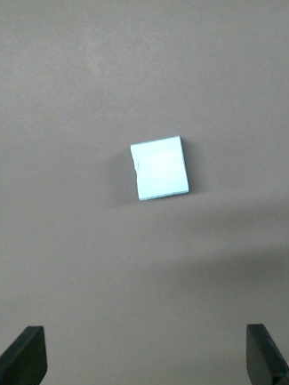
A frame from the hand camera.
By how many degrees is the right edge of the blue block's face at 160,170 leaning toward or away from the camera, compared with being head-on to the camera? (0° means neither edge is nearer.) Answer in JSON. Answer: {"direction": "toward", "degrees": 6}
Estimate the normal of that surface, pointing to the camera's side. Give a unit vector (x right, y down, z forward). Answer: (-0.15, 0.07, -0.99)
